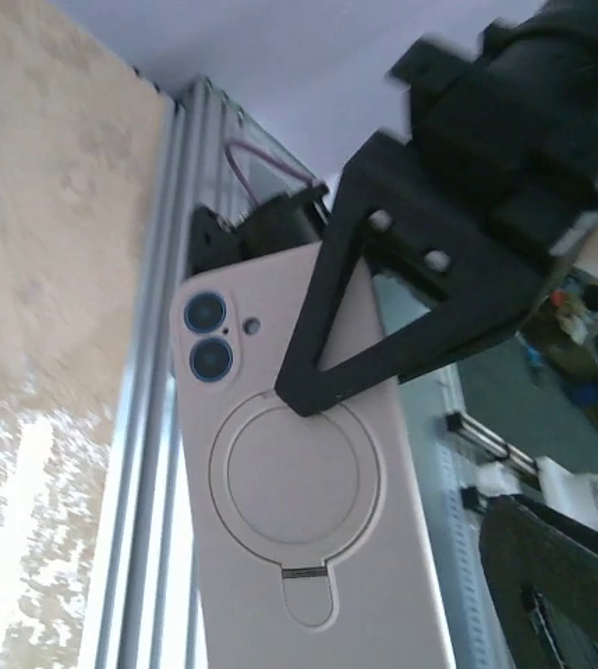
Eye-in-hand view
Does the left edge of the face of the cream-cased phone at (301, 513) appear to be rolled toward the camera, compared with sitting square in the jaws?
no
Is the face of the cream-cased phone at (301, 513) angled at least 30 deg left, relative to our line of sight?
no
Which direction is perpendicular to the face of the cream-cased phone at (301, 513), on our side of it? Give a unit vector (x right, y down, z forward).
(-0.26, -0.20, -0.95)
